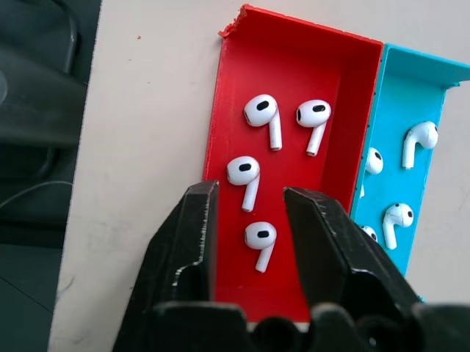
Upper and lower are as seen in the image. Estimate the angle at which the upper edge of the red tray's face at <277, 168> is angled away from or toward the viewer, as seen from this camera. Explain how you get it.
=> Normal (right, down, forward): [0.18, 0.13, -0.98]
Result: 6 degrees toward
